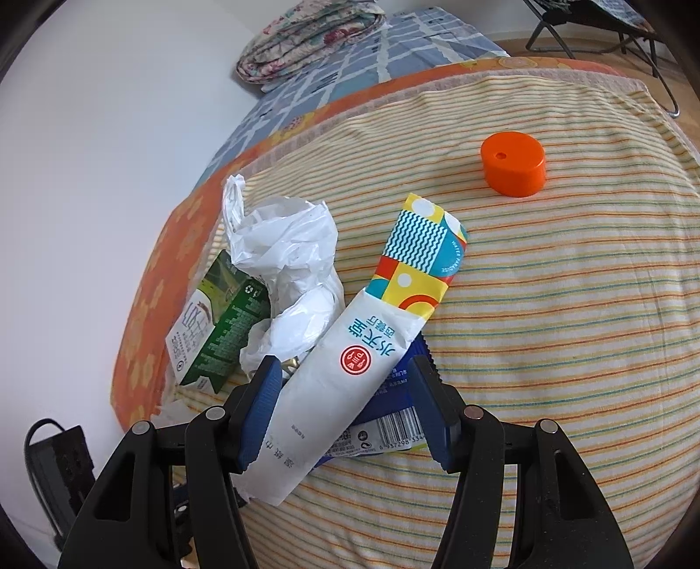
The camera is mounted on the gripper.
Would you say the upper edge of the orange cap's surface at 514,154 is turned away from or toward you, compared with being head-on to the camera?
Away
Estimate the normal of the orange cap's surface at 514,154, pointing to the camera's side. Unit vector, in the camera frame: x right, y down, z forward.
x=-0.50, y=-0.38, z=-0.78
